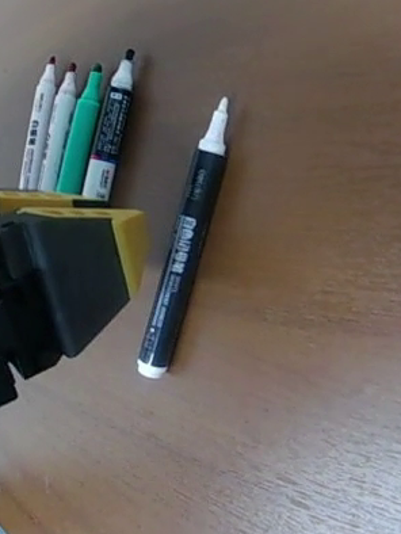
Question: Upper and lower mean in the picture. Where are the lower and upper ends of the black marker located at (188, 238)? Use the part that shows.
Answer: (150, 378) and (226, 98)

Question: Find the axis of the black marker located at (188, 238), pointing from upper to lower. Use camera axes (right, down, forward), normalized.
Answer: (-0.26, 0.95, 0.17)

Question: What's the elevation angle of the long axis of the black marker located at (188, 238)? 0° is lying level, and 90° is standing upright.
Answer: 0°

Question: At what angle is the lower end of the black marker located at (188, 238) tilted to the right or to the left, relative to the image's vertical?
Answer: To the left by 15°

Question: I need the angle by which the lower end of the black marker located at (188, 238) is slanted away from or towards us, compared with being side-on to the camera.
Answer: Away from us by 8°

